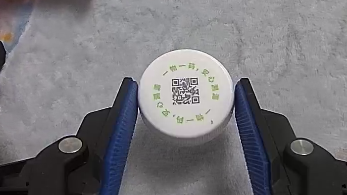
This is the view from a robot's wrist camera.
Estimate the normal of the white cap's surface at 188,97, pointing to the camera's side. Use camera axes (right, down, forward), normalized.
(-0.03, -0.29, -0.96)
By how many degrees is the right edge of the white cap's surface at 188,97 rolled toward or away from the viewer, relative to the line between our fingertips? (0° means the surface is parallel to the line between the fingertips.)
0°
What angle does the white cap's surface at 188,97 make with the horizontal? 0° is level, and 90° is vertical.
10°
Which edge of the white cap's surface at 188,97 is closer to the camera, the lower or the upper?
The lower edge
